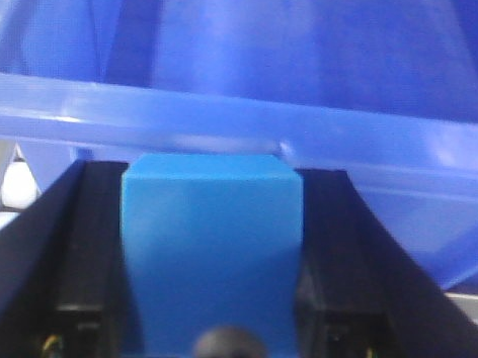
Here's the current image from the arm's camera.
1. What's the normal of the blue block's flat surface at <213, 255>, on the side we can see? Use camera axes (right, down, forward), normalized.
(0.10, 0.20, -0.97)
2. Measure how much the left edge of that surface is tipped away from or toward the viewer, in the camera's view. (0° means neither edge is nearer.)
toward by 3 degrees
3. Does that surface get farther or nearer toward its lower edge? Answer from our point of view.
farther
